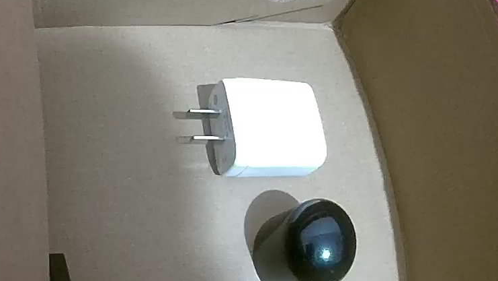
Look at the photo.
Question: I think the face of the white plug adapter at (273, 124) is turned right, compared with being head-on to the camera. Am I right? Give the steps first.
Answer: Normal (right, down, forward): (0.41, -0.34, -0.84)
Result: Yes

